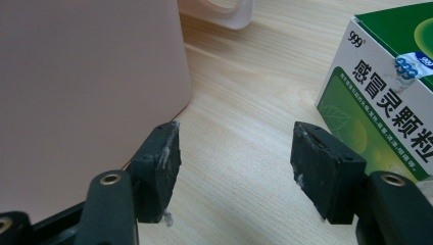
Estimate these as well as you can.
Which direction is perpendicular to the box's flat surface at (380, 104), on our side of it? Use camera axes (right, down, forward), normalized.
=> x=-0.98, y=0.16, z=-0.08
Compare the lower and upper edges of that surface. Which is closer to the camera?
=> upper
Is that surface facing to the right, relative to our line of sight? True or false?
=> false
